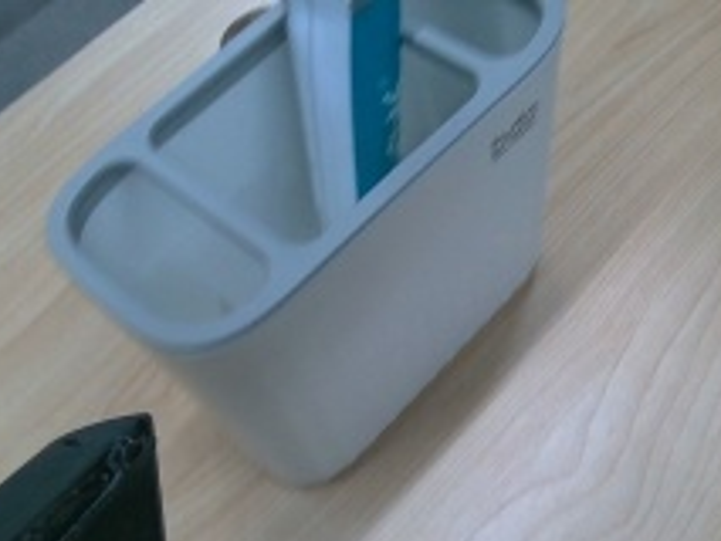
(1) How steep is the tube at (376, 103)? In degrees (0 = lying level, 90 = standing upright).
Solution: 68°
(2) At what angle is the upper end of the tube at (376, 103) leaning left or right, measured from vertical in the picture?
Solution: right by 2°
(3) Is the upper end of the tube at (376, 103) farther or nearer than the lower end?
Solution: nearer
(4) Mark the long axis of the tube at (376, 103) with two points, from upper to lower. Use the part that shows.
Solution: (379, 0) and (373, 198)
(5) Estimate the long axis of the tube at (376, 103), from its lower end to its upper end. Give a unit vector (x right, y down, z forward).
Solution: [0.02, -0.82, -0.57]
